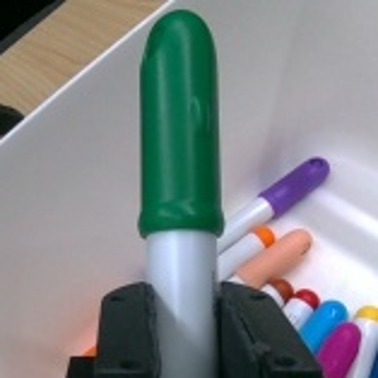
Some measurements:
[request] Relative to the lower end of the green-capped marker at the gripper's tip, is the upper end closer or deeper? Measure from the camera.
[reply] deeper
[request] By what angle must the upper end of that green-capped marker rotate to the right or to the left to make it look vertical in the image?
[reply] turn it left by 1°
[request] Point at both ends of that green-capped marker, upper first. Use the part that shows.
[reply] <183, 10> and <179, 236>
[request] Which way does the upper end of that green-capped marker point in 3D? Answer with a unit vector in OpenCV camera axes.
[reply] (0.01, -0.96, 0.28)
